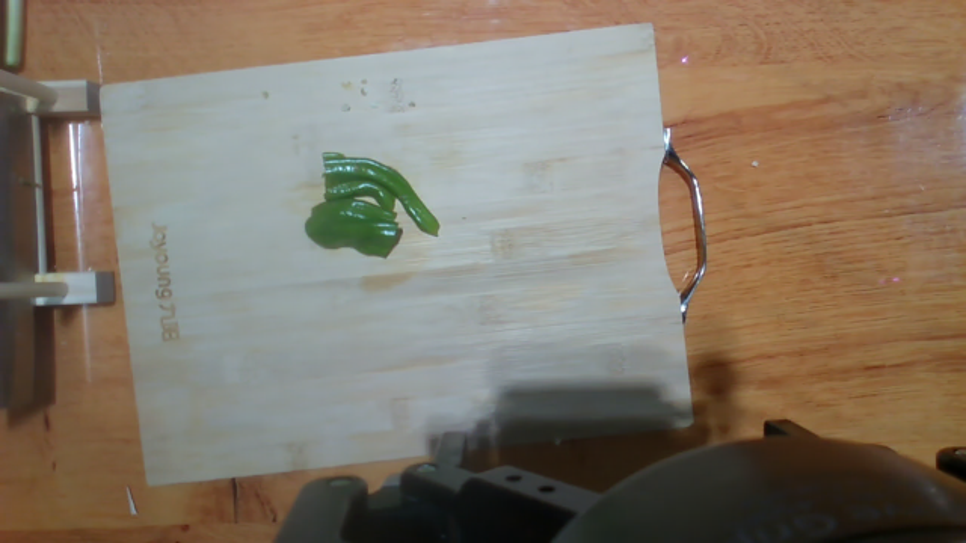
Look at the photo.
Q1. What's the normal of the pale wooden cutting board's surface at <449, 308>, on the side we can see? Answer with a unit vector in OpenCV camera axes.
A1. (-0.01, 0.03, -1.00)

